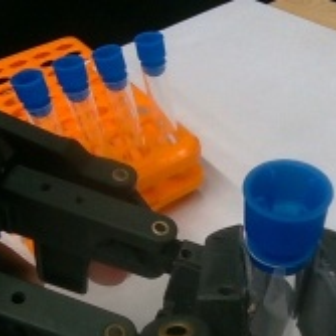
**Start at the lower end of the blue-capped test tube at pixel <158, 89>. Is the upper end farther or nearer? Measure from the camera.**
Nearer

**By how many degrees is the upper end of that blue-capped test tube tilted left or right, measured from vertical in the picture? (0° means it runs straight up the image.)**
Left by 12 degrees

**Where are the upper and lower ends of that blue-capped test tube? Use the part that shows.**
<146, 32> and <169, 142>

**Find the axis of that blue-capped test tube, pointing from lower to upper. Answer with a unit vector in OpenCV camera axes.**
[-0.15, -0.68, -0.72]

